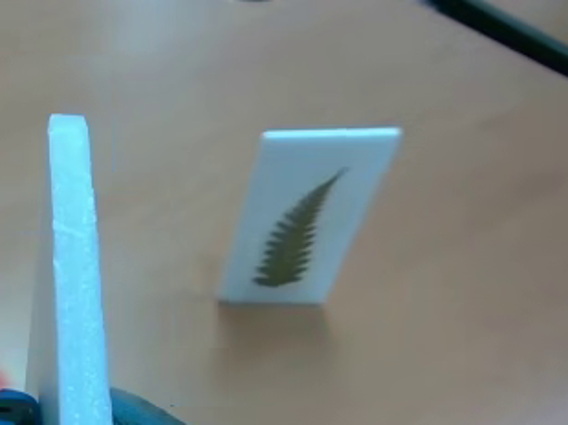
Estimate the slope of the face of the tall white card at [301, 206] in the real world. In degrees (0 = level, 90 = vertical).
86°
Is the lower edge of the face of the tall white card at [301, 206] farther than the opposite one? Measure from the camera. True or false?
True
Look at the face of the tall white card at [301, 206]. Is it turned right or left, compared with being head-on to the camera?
Right
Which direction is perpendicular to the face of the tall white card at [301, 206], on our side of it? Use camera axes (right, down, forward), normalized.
x=0.30, y=0.60, z=-0.74
